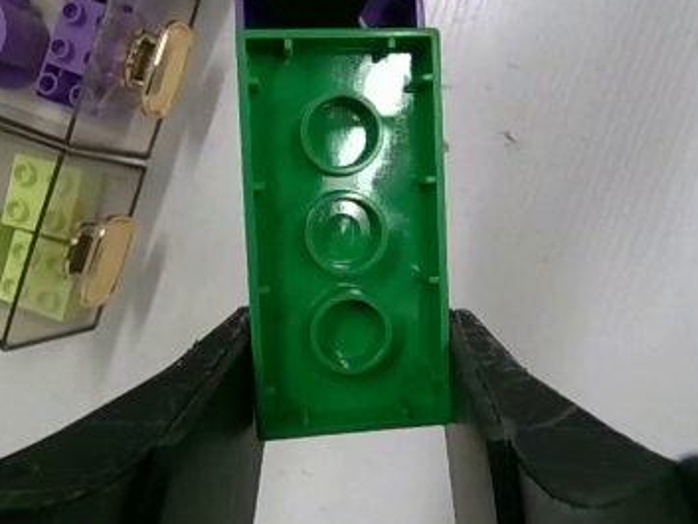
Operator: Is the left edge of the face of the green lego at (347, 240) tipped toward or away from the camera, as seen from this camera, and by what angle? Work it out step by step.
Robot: Normal (right, down, forward): x=0.11, y=-0.03, z=-0.99
Result: Toward the camera by 6 deg
